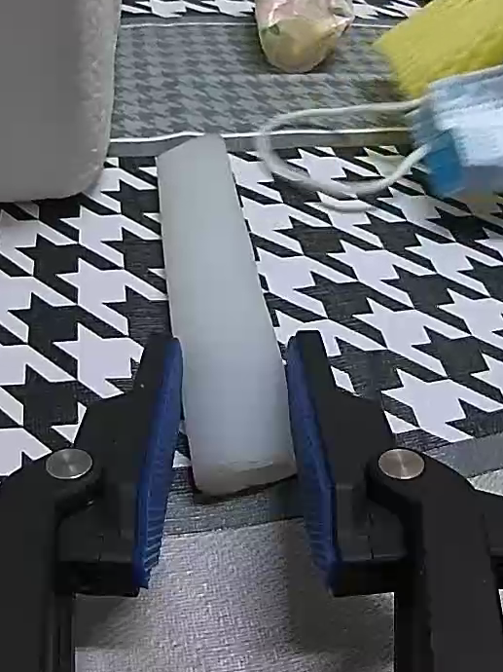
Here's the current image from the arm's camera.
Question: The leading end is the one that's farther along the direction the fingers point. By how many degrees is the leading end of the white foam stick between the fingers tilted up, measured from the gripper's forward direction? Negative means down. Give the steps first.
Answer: Ends: upper [186, 139]; lower [252, 489]
Axis, lower to upper (right, down, forward): x=-0.18, y=-0.77, z=0.61
Fingers: x=-0.04, y=-0.48, z=0.87
Result: 23

